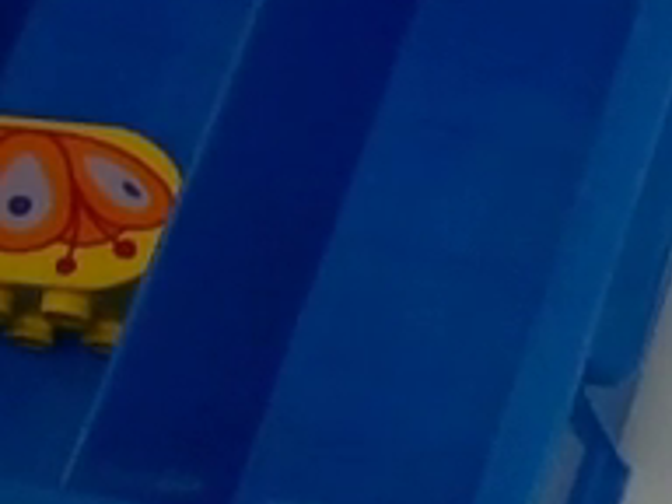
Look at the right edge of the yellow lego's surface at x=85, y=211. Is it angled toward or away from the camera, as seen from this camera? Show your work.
Normal (right, down, forward): x=-0.29, y=-0.38, z=-0.88
Result: toward the camera
